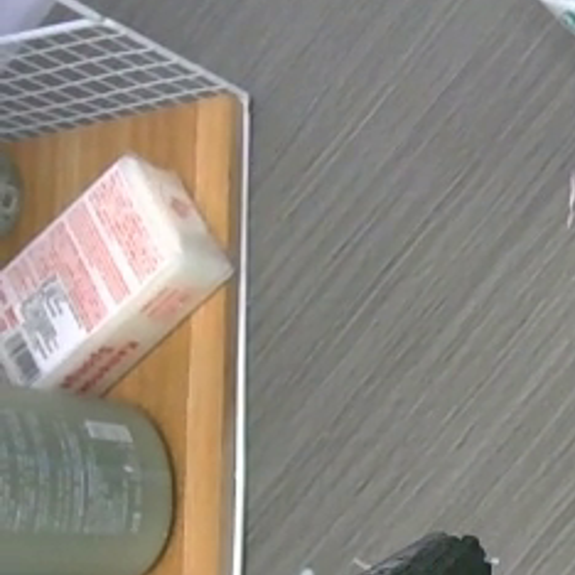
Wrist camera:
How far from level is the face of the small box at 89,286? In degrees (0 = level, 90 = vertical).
1 deg
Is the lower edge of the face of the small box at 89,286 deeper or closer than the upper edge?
Closer
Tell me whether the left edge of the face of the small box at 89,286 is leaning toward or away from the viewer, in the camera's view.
Away
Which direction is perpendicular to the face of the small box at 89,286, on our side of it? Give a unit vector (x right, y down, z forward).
x=-0.66, y=-0.24, z=-0.71
